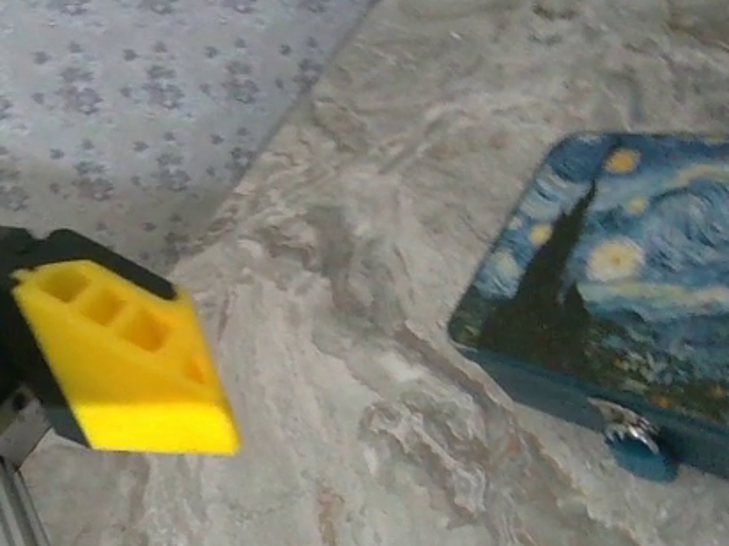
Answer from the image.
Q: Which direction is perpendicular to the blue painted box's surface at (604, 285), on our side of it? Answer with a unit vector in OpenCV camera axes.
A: [-0.51, -0.51, -0.69]
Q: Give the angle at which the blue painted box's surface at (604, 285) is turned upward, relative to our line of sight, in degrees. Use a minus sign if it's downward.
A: 31
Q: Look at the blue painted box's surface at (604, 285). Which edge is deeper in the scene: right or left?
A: Left.
